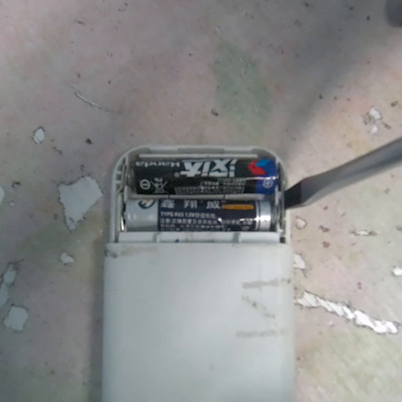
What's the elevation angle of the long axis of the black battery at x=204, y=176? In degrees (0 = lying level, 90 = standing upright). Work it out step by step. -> Ends: left x=131, y=177; right x=279, y=176
Axis, right to left (right, down, forward): (-1.00, 0.01, -0.01)
Up: (-0.02, -0.22, -0.98)
Result: 2°
